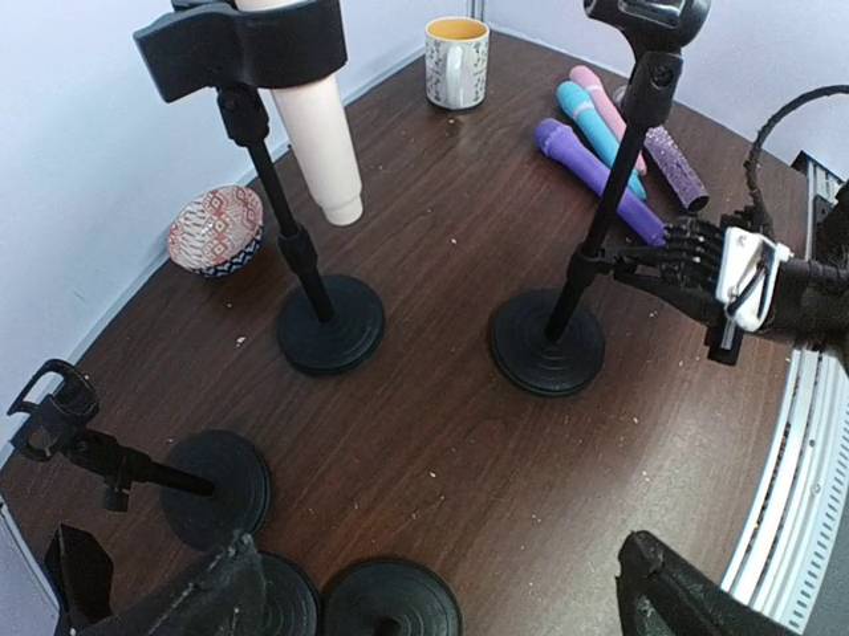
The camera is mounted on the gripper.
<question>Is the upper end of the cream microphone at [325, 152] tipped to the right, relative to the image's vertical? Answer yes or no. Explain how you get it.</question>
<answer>Ends: upper [302, 80]; lower [348, 224]
Result: No</answer>
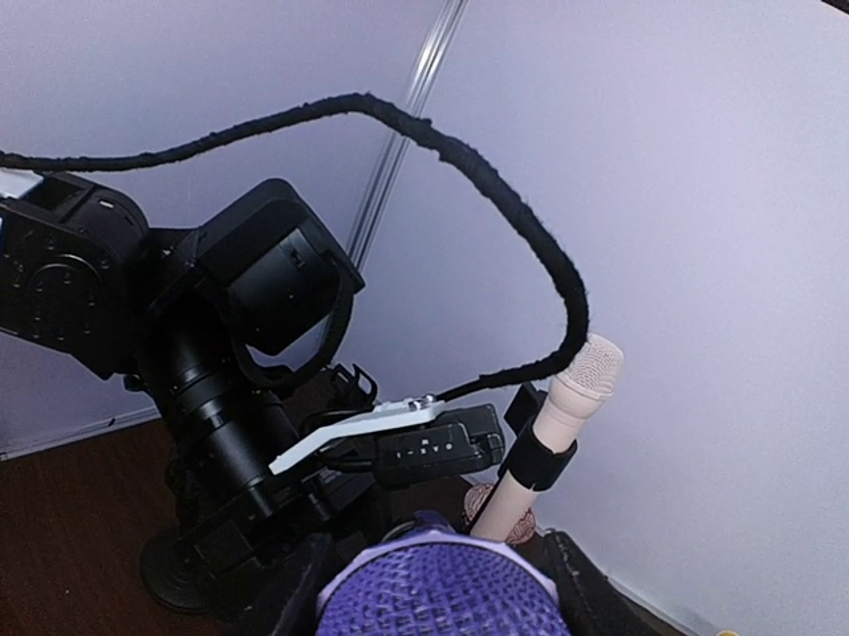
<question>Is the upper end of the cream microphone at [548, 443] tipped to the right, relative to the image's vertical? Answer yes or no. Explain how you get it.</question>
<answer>Ends: upper [608, 340]; lower [480, 541]
Result: Yes</answer>
